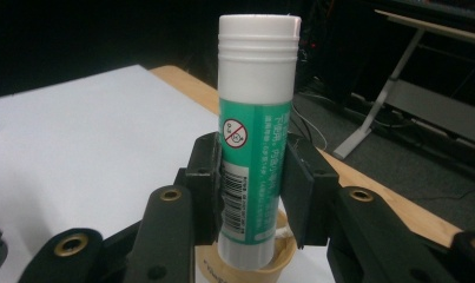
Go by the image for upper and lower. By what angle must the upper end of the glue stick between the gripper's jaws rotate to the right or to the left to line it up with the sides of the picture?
turn it to the left by 2 deg
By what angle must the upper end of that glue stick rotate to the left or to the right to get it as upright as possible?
turn it to the right by 13 deg
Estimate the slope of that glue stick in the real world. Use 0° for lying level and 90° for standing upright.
70 deg
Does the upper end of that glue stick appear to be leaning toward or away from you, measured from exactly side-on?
toward me
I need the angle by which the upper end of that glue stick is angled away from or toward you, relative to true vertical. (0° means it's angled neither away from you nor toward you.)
away from me by 16 deg
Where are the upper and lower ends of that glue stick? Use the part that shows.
column 256, row 15 and column 248, row 269
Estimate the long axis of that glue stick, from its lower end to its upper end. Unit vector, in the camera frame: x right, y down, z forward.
[0.01, -0.94, -0.35]
